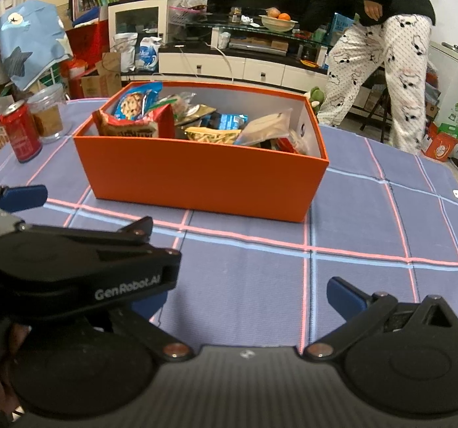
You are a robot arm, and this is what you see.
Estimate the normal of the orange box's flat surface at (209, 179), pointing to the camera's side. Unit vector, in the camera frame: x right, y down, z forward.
(-0.10, 0.76, -0.64)
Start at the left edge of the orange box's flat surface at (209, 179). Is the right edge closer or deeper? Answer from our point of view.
closer
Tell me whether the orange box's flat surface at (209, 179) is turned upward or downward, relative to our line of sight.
down
